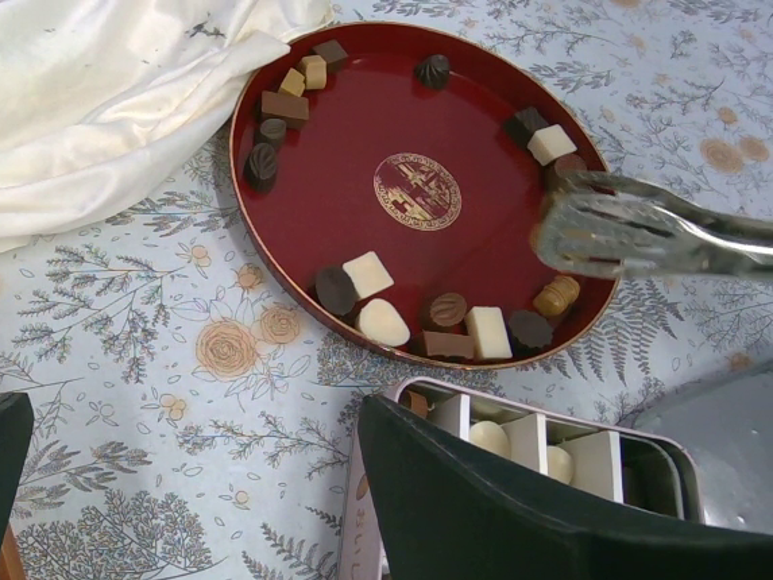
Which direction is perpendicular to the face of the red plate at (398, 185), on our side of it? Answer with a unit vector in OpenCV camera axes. [0.40, -0.44, -0.80]
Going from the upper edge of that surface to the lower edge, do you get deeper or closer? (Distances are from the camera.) Closer.
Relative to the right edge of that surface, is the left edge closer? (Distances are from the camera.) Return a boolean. True
